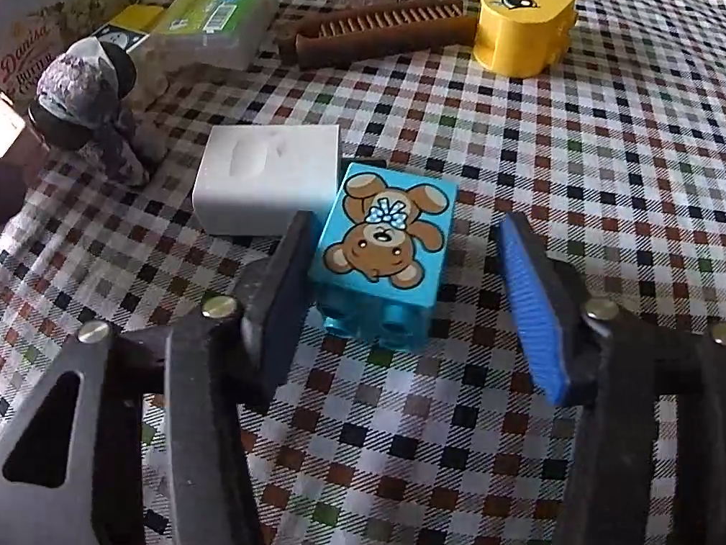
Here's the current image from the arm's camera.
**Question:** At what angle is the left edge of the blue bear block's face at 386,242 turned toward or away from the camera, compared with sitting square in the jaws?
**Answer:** 2° toward

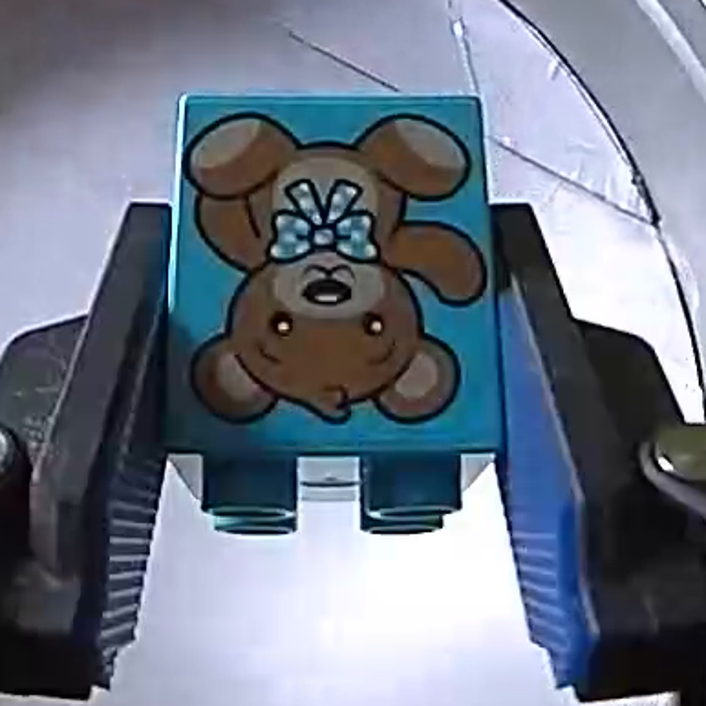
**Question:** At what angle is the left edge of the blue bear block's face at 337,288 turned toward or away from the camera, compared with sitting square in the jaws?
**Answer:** 1° away

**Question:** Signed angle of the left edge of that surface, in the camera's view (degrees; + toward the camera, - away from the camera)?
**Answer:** 0

